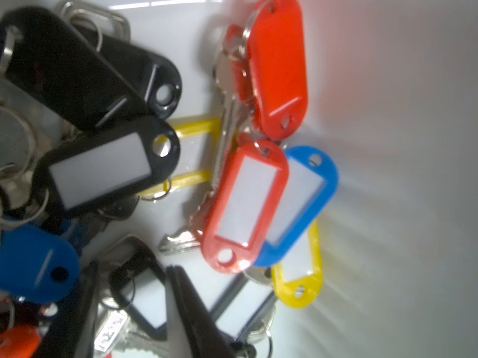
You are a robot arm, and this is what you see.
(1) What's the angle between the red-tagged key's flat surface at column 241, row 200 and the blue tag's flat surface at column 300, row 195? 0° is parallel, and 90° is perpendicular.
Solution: 4 deg.
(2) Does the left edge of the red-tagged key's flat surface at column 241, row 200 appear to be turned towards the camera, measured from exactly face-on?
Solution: Yes.
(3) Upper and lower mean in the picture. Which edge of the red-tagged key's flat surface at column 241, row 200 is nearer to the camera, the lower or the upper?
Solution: Upper.
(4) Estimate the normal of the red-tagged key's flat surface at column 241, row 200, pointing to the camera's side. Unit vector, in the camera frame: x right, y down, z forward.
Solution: x=0.38, y=0.33, z=-0.87
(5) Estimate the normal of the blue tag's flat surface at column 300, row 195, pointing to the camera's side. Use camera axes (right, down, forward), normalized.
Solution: x=0.31, y=0.33, z=-0.89
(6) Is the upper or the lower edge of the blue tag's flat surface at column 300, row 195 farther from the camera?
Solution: Lower.
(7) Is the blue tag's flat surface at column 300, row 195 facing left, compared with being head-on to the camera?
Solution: No.
